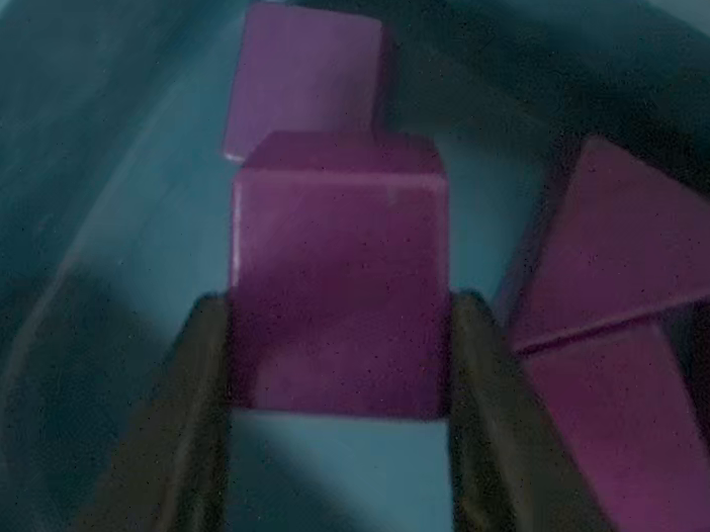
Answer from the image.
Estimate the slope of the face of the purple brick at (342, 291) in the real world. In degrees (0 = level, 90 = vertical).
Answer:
7 degrees
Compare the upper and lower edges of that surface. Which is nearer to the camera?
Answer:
Upper
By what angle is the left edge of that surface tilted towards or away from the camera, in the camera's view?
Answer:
Away by 4 degrees
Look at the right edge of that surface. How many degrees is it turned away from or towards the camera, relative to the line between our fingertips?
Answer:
Towards by 4 degrees
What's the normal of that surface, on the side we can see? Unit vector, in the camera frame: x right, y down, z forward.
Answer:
[-0.05, 0.23, -0.97]
